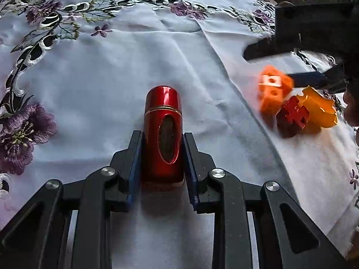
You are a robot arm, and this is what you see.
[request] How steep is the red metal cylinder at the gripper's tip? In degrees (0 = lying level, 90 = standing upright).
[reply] 6°
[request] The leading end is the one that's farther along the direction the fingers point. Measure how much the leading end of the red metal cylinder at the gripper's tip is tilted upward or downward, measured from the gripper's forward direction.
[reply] 39° upward
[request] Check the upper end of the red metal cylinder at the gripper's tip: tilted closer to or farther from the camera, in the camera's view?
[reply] farther from the camera
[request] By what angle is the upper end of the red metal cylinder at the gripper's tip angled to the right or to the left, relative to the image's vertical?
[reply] 2° to the right
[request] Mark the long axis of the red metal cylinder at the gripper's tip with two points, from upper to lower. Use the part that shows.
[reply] (164, 85) and (160, 186)
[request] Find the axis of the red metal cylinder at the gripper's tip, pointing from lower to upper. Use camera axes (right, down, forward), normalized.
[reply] x=-0.01, y=-0.93, z=0.36
